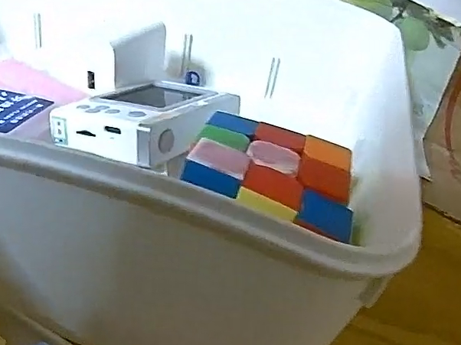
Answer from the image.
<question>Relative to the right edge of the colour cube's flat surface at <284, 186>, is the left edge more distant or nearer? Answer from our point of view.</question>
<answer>nearer</answer>
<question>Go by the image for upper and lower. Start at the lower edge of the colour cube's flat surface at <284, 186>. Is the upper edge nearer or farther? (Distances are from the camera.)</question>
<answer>farther</answer>
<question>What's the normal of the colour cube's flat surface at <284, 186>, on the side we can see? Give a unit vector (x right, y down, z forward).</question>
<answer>(0.25, -0.75, -0.61)</answer>
